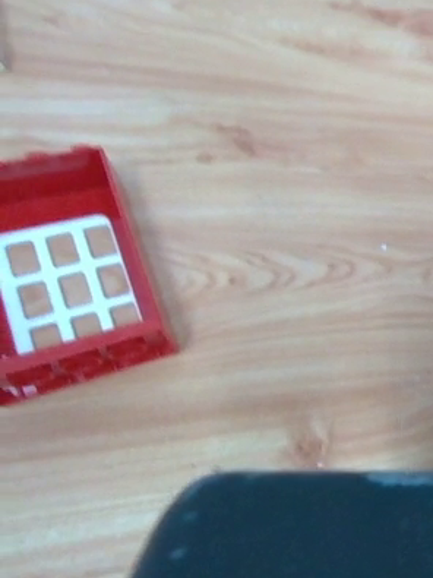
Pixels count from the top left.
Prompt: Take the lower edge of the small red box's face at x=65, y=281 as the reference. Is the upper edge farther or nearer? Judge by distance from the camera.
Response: farther

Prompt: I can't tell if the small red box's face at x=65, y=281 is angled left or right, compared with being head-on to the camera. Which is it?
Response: left

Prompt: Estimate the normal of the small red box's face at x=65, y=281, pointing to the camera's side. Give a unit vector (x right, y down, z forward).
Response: x=-0.15, y=-0.39, z=-0.91

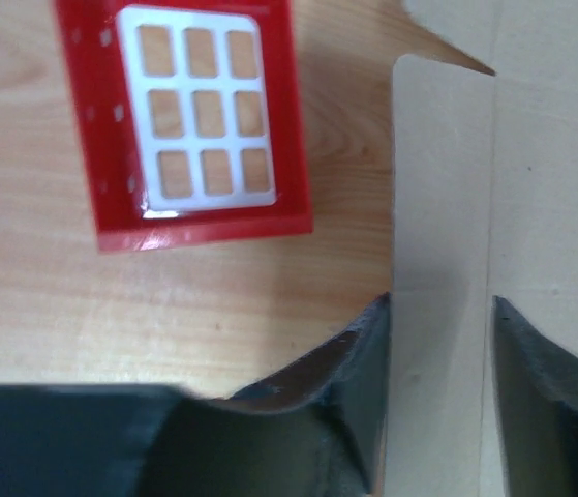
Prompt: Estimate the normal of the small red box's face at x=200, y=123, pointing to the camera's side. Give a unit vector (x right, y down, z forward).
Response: x=0.10, y=0.14, z=-0.99

